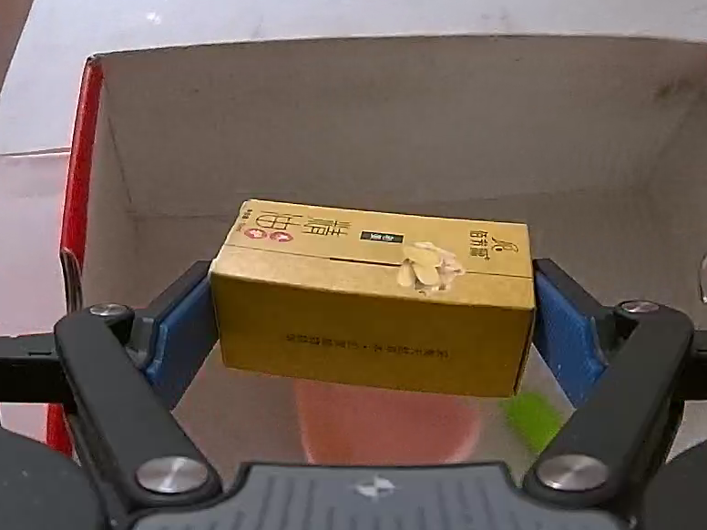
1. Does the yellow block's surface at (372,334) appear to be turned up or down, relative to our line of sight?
Down.
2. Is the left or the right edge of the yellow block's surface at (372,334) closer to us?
The right edge.
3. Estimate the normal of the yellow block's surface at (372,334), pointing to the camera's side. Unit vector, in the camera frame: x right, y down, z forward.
(-0.16, 0.54, -0.82)
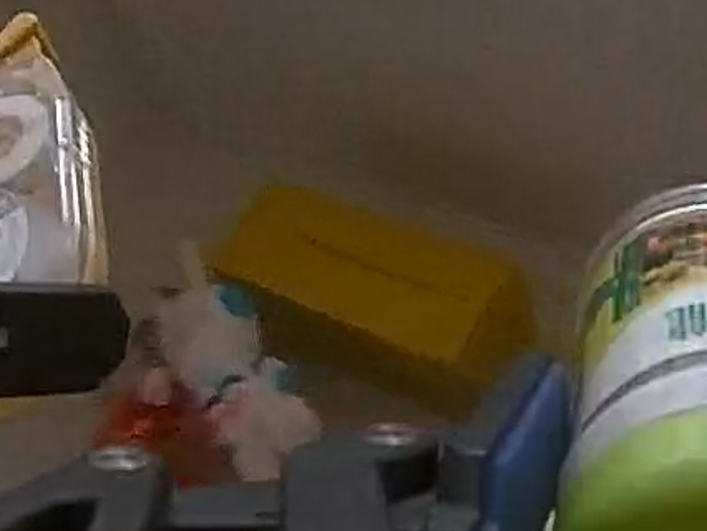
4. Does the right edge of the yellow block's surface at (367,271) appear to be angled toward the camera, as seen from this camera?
Yes.
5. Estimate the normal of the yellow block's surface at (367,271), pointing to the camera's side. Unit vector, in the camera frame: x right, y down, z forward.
(-0.31, -0.46, -0.83)
